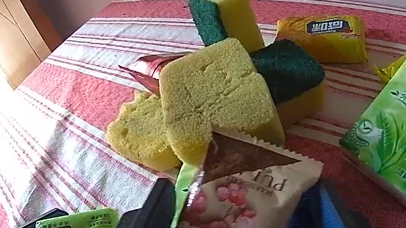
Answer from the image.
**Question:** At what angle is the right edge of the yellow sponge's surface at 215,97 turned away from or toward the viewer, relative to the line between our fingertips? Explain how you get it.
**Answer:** Normal (right, down, forward): (-0.36, -0.58, -0.73)
Line between the fingertips: (0.99, 0.00, -0.13)
Result: 15 deg toward

